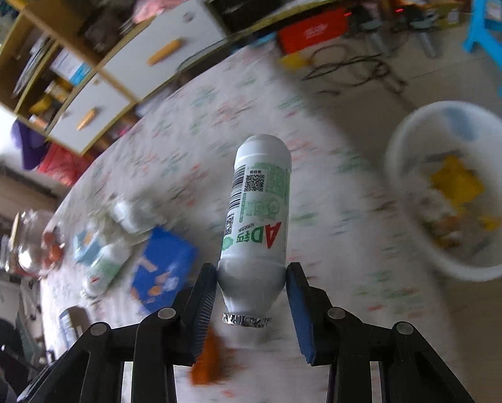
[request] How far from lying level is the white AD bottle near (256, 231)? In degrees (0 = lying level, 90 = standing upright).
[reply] 3 degrees
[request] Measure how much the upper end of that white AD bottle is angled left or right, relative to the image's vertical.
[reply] 6 degrees right
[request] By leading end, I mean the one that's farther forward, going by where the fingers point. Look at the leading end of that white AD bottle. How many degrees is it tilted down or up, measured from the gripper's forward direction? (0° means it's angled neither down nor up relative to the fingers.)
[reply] 54 degrees up
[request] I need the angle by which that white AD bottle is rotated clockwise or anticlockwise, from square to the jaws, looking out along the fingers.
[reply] 7 degrees clockwise
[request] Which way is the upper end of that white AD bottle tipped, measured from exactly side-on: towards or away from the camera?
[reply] Away
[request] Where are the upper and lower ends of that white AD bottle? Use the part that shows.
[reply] (265, 134) and (246, 327)
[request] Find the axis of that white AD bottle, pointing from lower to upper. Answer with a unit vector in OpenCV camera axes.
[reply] x=0.10, y=-0.92, z=0.37
